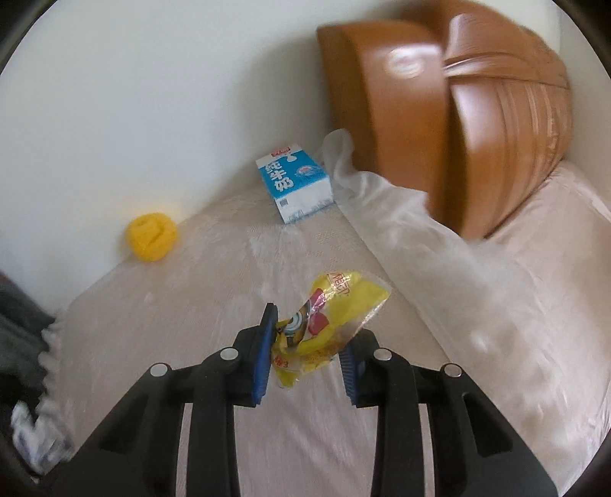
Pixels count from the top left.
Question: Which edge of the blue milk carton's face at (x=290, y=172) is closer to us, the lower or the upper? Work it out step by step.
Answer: Normal (right, down, forward): [-0.26, -0.58, -0.77]
Result: lower

